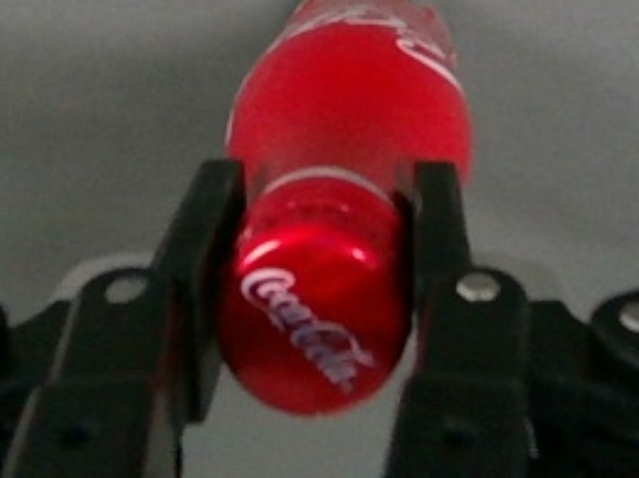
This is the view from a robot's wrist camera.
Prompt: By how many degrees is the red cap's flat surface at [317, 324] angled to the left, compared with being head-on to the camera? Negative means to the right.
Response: 3

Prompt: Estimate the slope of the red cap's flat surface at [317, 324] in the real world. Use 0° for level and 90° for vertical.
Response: 6°

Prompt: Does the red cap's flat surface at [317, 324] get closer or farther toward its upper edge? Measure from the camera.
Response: Closer

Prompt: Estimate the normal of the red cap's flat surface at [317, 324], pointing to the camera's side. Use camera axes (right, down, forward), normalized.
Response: [-0.05, 0.47, -0.88]

